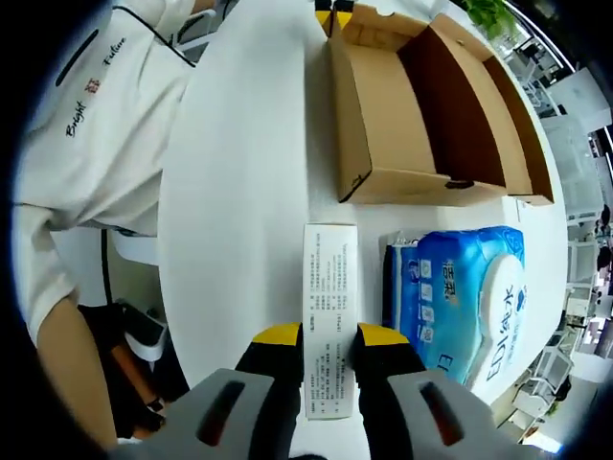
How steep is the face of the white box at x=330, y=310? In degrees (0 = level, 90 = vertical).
9°.

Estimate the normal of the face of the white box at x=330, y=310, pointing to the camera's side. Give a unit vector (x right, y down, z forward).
[-0.03, -0.21, -0.98]

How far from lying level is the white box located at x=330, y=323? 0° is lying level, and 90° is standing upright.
7°.

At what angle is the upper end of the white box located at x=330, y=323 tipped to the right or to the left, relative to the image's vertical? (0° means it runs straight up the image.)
To the right by 1°.

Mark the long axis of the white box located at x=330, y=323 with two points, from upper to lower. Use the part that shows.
x=331, y=224 and x=328, y=419

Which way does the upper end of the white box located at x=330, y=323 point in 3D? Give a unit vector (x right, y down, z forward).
[0.03, -0.98, 0.21]

